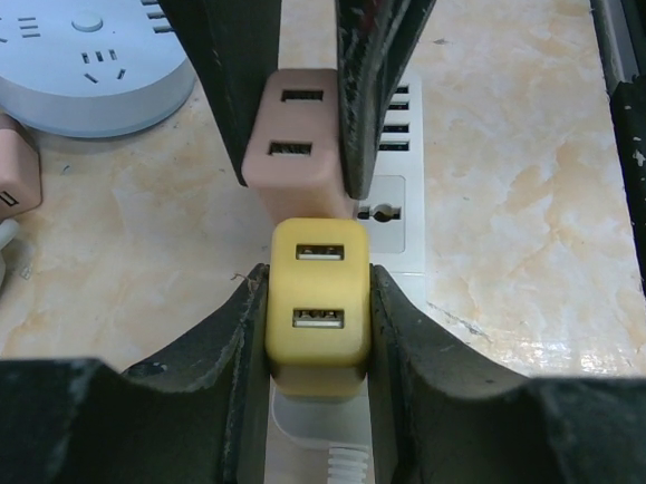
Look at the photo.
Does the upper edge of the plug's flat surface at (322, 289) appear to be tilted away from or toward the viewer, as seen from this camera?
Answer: away
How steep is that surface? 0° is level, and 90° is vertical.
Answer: 4°
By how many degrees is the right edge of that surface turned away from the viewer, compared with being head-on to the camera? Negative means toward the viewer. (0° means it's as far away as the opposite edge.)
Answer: -1
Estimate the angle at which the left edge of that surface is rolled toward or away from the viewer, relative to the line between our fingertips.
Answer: 1° away
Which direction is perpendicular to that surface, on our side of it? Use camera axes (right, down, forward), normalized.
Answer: [-0.02, -0.46, -0.89]
